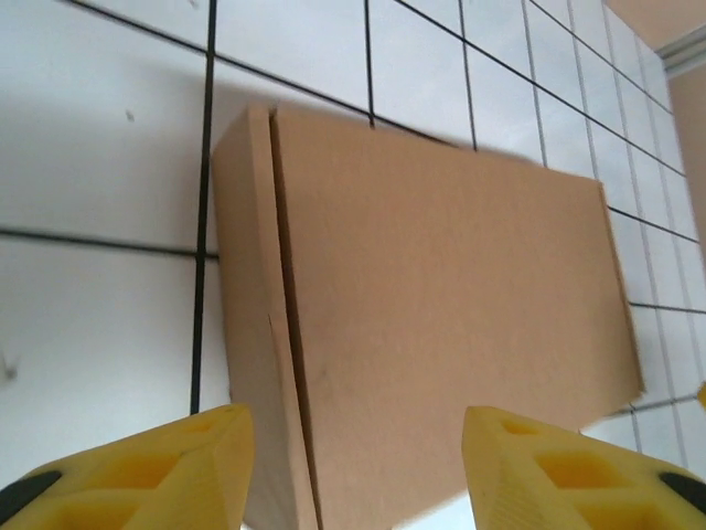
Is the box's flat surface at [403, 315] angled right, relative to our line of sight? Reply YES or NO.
YES
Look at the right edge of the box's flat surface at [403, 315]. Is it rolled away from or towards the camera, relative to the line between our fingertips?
Away.
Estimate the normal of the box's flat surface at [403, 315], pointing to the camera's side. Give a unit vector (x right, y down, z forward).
[0.59, -0.19, -0.78]
